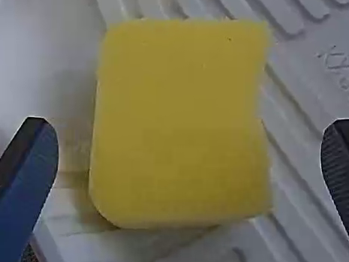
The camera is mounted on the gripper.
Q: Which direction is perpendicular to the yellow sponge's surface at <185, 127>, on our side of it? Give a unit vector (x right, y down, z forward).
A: (0.05, -0.31, -0.95)
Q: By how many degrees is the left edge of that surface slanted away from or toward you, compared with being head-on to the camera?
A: 5 degrees toward
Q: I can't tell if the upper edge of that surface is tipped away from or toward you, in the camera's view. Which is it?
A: away
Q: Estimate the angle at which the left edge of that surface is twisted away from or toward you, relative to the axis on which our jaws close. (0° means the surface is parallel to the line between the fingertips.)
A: 4 degrees toward
